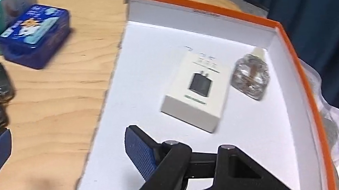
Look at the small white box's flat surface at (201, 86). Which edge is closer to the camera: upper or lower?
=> The lower edge
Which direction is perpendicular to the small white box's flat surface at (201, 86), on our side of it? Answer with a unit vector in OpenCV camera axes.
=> (0.21, -0.64, -0.74)
